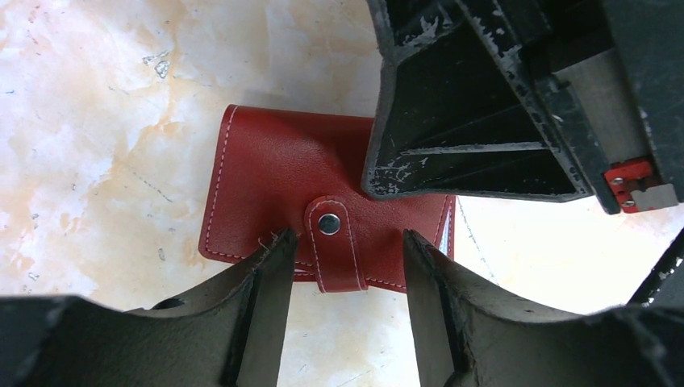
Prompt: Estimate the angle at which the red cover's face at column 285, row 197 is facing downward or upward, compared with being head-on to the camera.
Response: Downward by 7°

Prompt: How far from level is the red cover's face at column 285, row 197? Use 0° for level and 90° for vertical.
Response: 1°

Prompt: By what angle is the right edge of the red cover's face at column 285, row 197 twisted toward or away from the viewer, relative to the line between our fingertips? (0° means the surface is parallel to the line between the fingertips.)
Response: Away from the viewer by 4°

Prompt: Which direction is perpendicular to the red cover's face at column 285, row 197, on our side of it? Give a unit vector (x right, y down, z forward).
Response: (0.05, 0.11, -0.99)

